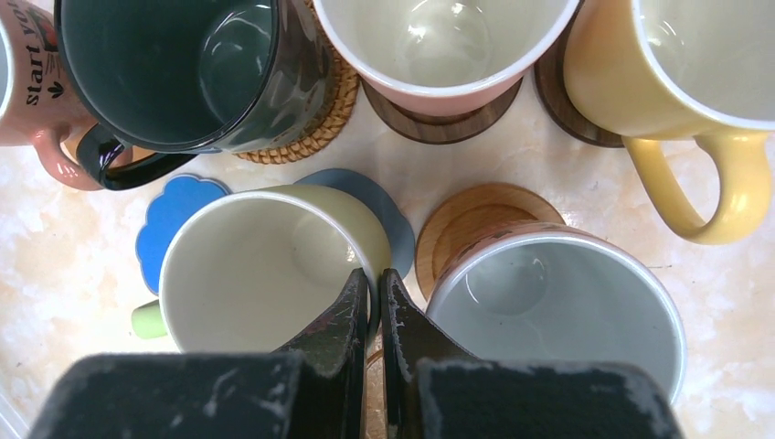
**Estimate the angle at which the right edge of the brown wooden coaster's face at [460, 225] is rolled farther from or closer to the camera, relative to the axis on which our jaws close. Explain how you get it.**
Normal (right, down, forward): (-0.12, 0.17, -0.98)
Line between the fingertips: (1.00, 0.01, 0.01)
Result: closer by 7°

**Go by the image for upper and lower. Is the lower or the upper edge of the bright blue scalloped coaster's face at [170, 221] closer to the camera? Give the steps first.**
Normal (right, down, forward): (-0.14, 0.14, -0.98)
Result: upper

